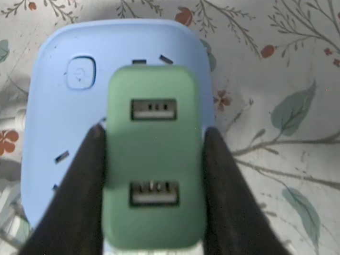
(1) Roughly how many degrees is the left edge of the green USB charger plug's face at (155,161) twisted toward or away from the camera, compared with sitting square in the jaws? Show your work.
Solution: Normal (right, down, forward): x=0.05, y=0.07, z=-1.00
Line between the fingertips: x=1.00, y=-0.02, z=0.05
Result: 0°
